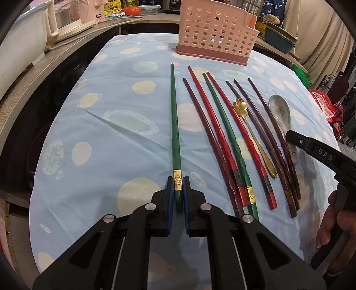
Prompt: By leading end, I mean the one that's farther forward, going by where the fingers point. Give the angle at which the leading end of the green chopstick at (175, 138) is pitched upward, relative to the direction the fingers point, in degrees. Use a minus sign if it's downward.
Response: 45

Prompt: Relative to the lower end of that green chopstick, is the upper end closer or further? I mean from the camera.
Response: further

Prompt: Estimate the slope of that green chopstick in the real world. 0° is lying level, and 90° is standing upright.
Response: 0°

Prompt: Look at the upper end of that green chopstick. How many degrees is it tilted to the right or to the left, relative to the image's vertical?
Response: 3° left

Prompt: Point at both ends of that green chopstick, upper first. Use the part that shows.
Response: (172, 63) and (179, 212)

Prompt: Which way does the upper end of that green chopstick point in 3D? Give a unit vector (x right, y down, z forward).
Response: x=-0.05, y=-0.87, z=0.49

